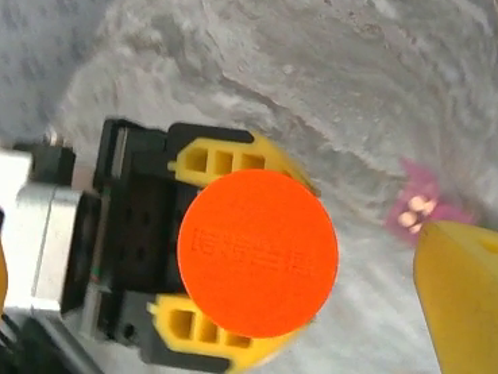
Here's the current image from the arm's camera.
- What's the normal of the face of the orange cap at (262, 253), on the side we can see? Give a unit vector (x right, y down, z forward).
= (-0.06, -0.09, -0.99)
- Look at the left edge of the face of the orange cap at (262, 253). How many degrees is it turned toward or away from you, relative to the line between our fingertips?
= 7° away from me.
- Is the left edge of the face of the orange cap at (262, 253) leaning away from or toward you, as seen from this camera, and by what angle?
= 2° away from me.
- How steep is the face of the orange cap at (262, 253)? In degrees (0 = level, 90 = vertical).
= 31°.
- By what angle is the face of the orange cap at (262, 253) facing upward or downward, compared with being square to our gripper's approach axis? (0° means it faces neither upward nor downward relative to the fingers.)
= 45° upward.
